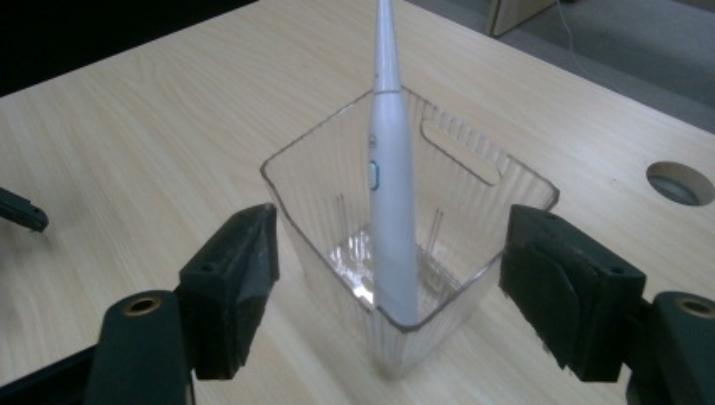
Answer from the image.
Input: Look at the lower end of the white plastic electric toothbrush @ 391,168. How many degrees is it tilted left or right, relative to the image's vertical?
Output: right by 2°
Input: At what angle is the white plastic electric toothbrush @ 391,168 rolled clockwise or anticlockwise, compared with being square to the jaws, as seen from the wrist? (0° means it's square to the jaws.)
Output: anticlockwise by 3°
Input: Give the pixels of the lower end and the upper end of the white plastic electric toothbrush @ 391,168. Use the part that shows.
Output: 397,325 and 383,0
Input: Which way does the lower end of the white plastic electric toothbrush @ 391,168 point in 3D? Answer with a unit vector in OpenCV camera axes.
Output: (0.05, 1.00, 0.08)
